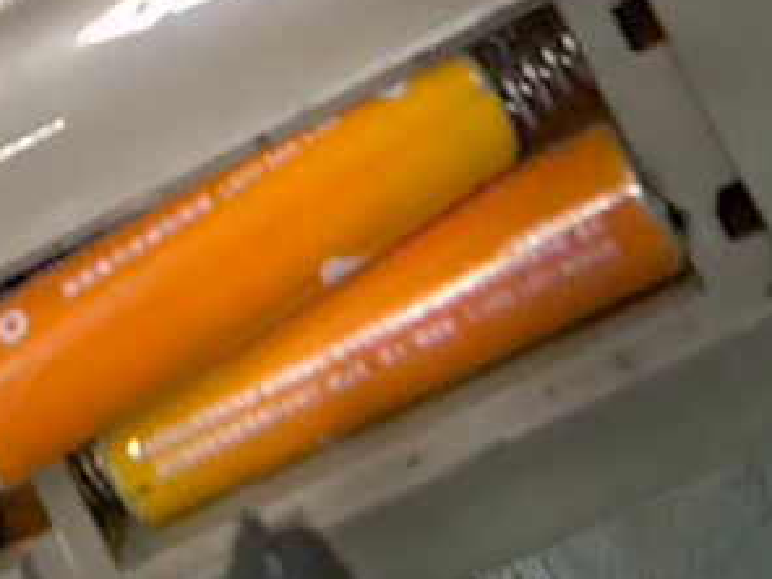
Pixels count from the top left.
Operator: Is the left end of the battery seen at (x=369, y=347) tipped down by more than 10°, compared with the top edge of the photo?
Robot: Yep.
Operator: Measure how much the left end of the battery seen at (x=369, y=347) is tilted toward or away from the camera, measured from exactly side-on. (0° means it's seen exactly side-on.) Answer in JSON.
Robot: {"direction": "away", "degrees": 8}
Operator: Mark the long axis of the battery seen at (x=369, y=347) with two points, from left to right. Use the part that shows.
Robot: (x=95, y=502) and (x=649, y=188)
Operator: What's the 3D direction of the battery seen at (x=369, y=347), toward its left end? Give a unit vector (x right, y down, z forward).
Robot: x=-0.87, y=0.49, z=0.11
